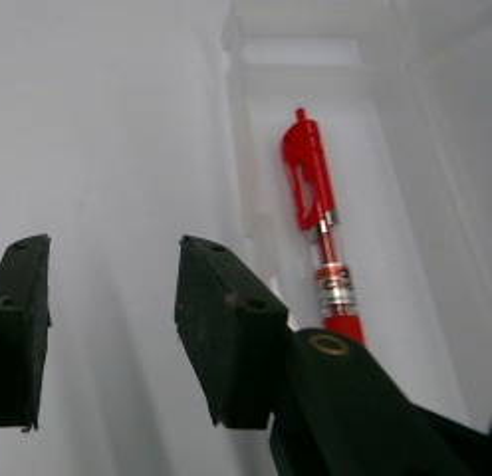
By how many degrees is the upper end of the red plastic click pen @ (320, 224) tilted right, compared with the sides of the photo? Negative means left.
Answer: -13
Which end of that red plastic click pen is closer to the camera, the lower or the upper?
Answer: The lower end.
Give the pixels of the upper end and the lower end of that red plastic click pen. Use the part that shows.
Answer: (293, 111) and (347, 343)
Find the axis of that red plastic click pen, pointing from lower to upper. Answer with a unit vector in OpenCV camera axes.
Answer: x=-0.14, y=-0.92, z=0.36
